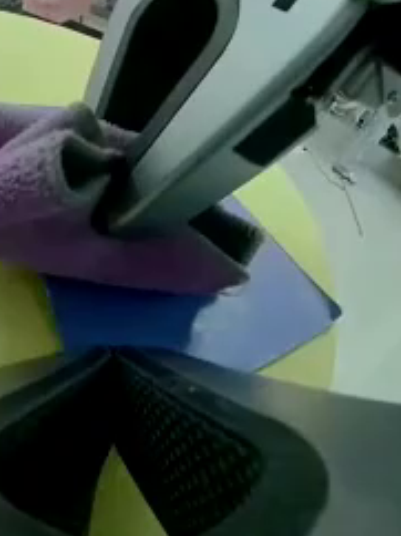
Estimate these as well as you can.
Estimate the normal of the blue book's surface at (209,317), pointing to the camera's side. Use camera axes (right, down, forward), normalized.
x=0.46, y=-0.61, z=-0.65
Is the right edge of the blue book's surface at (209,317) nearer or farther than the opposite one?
Farther
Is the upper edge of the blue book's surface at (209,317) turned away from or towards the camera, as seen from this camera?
Away from the camera
